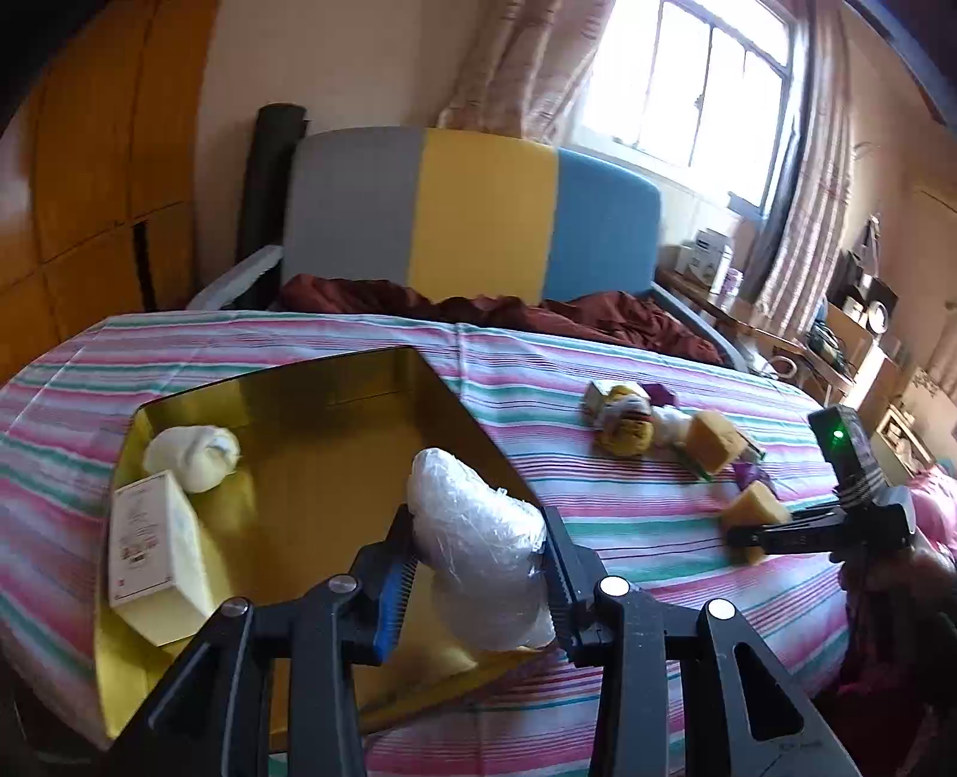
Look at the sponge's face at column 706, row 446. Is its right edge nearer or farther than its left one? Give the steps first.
Normal (right, down, forward): (-0.87, 0.04, -0.50)
Result: Nearer
